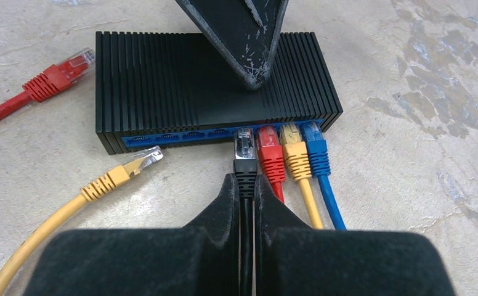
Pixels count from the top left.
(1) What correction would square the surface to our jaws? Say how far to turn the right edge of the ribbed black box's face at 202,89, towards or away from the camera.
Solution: Turn it towards the camera by 12 deg
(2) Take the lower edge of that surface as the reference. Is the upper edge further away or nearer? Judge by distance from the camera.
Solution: Further away
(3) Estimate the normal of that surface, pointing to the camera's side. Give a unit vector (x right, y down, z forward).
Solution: x=0.16, y=-0.37, z=-0.91
